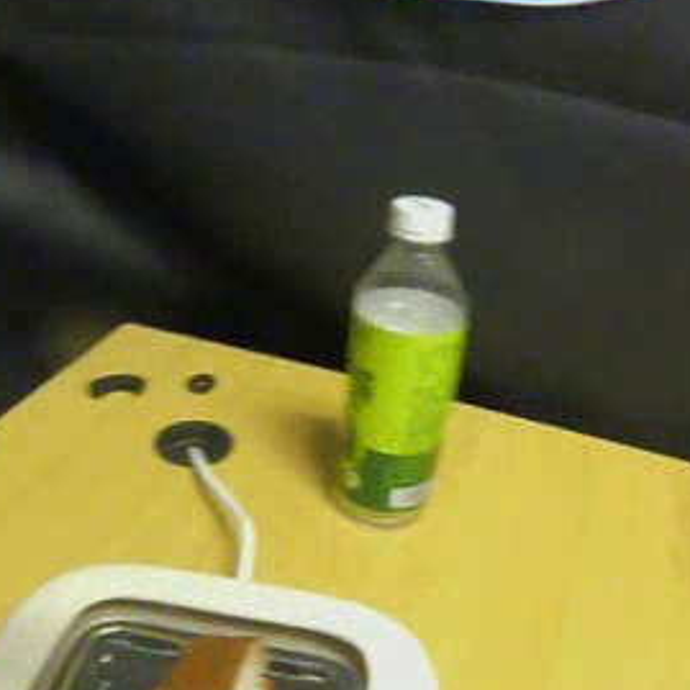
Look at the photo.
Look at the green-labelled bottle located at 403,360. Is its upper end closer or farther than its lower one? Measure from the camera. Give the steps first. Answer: Ends: upper 424,196; lower 374,523
Axis, lower to upper (right, down, forward): (0.10, -0.94, -0.32)
Result: closer
